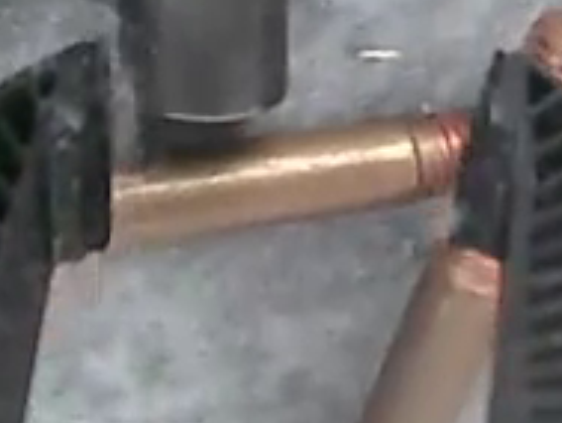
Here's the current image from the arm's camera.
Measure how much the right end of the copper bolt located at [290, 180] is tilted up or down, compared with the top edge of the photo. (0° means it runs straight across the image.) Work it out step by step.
Ends: right [474, 143]; left [106, 218]
Result: 12° up
